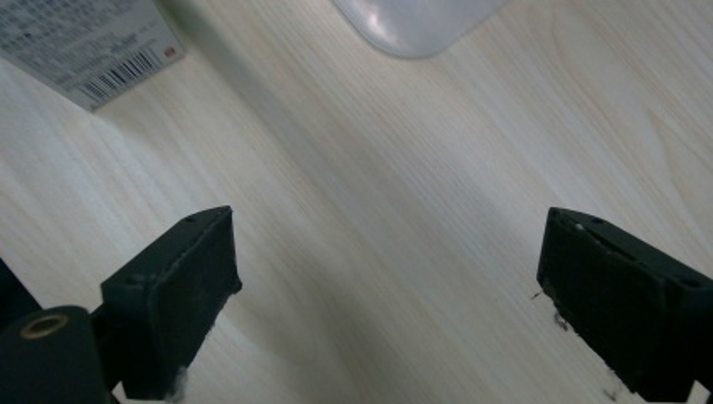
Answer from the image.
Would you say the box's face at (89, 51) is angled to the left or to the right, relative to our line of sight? right
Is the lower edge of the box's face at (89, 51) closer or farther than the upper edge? farther
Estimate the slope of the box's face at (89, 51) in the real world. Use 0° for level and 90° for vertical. 89°
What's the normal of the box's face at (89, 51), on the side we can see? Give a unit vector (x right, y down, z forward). [0.61, 0.79, -0.03]
